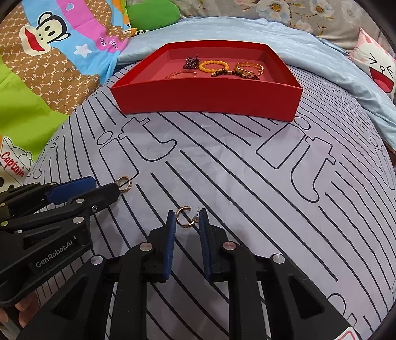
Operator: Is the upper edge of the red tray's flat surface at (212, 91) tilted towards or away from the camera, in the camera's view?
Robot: Towards the camera.
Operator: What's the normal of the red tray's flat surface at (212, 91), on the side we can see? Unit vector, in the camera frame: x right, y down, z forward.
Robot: (-0.19, 0.85, -0.49)
